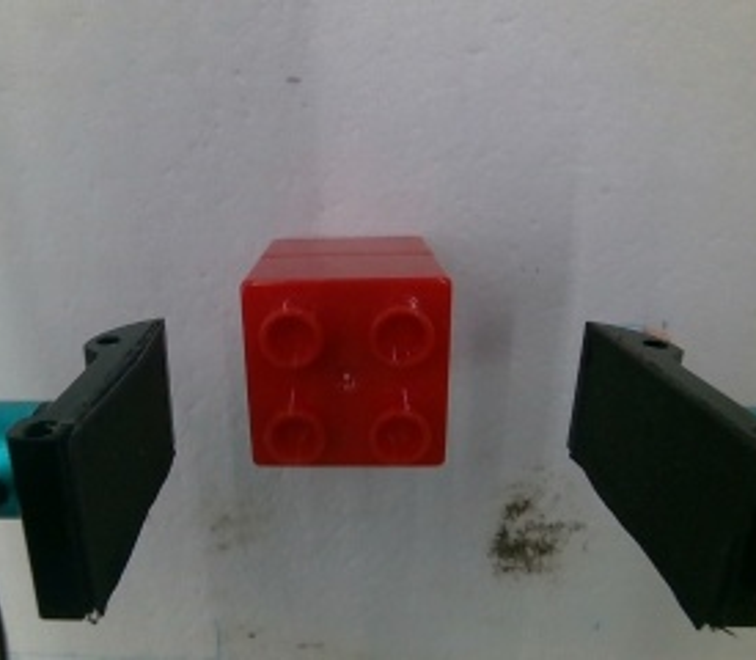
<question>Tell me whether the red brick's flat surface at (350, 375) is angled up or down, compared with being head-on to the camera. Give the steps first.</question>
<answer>Normal (right, down, forward): (0.07, 0.27, -0.96)
Result: down</answer>
